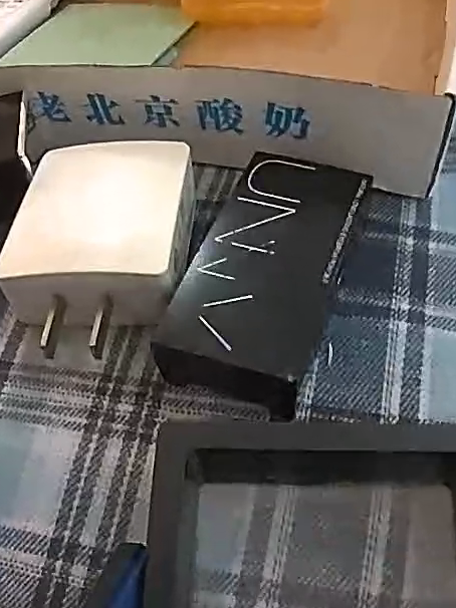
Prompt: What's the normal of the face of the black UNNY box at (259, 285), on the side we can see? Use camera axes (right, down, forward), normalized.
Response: x=-0.08, y=-0.59, z=-0.81

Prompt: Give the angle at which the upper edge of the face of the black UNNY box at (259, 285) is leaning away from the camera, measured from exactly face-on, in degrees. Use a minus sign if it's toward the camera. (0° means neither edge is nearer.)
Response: 38

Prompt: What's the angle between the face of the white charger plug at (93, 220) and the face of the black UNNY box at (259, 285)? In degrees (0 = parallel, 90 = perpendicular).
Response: 0 degrees

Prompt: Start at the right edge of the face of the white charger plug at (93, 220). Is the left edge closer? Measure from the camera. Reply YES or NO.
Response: NO

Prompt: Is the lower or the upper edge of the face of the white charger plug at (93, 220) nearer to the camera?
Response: lower

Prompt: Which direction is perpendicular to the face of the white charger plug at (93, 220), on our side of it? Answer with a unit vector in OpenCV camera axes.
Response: x=-0.08, y=-0.59, z=-0.80

